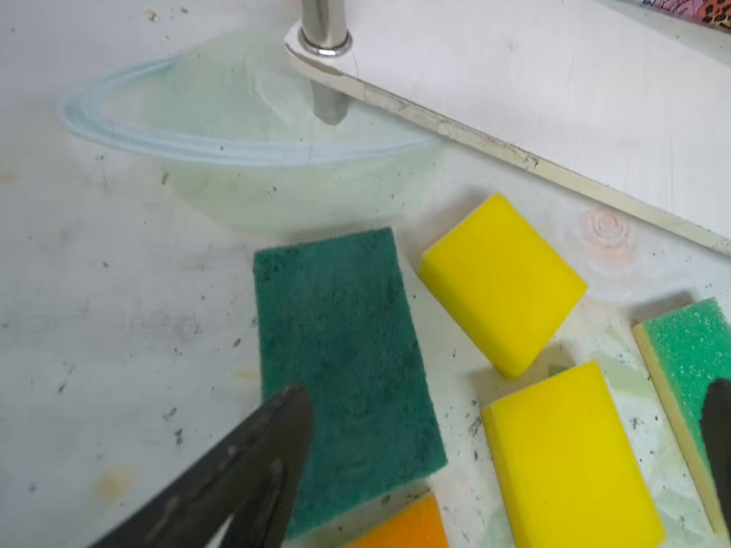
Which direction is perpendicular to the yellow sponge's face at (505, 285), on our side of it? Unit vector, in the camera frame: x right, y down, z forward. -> x=0.01, y=-0.35, z=-0.94
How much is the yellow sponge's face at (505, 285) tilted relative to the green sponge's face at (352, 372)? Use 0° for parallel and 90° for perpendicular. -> 2°.
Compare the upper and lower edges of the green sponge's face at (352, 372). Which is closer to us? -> The lower edge.
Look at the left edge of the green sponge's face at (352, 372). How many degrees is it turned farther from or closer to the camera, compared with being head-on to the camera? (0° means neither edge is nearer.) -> 0°.
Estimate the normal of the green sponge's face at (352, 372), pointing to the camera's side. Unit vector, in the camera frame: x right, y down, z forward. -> x=0.03, y=-0.36, z=-0.93
